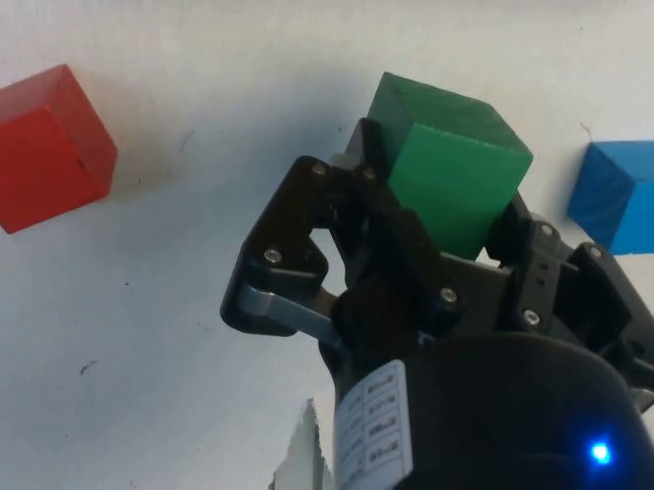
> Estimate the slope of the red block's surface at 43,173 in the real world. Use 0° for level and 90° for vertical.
2 degrees
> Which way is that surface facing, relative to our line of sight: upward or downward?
downward
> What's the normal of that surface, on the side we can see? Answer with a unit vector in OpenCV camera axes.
(0.19, 0.58, -0.79)
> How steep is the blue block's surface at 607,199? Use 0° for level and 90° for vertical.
89 degrees
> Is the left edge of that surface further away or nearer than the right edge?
further away
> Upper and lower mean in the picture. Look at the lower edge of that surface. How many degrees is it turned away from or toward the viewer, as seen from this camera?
1 degree away from the viewer
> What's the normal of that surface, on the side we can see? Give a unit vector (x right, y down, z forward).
(-0.98, 0.04, -0.20)
